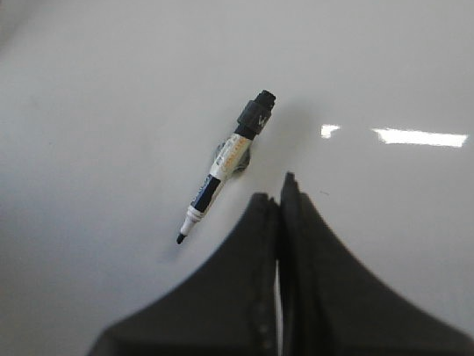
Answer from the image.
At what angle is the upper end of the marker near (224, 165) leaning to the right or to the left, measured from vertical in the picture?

32° right

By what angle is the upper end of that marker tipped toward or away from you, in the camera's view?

6° toward

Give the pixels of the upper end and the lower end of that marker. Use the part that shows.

(269, 92) and (176, 242)

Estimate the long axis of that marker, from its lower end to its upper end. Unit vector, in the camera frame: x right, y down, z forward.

[0.52, -0.85, -0.11]

